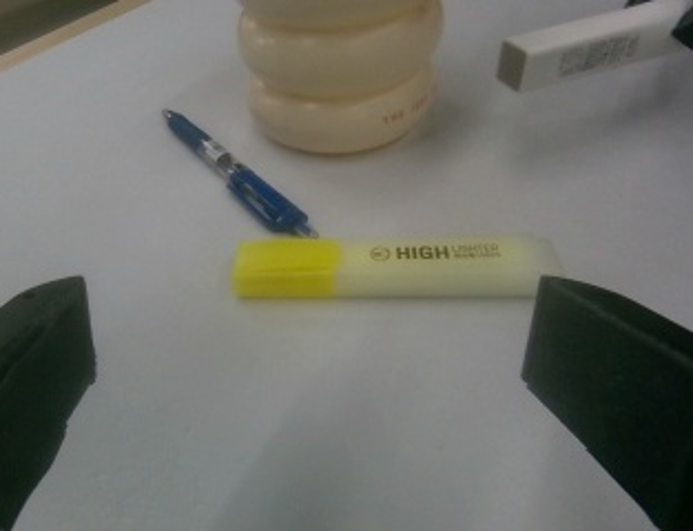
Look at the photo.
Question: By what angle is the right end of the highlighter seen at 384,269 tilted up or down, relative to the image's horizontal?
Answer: up by 1°

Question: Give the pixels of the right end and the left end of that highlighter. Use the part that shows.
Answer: 561,264 and 233,273

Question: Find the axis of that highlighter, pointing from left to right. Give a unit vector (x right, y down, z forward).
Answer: x=1.00, y=-0.03, z=0.02

